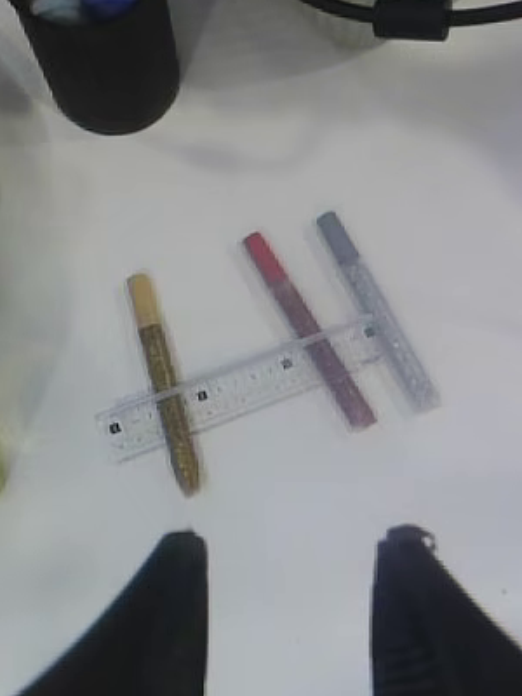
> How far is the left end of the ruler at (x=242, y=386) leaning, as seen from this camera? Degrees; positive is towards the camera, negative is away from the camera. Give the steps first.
Ends: left (x=103, y=439); right (x=379, y=334)
Axis, right to left (right, down, forward): [-0.93, 0.35, -0.10]
Result: 4
